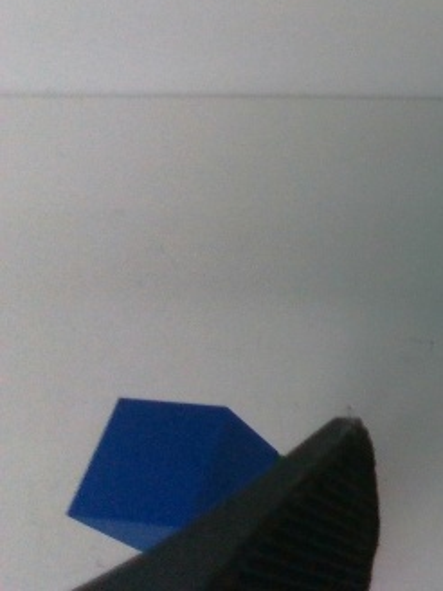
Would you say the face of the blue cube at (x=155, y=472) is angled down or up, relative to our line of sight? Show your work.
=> Normal (right, down, forward): x=-0.42, y=-0.49, z=-0.76
Result: up
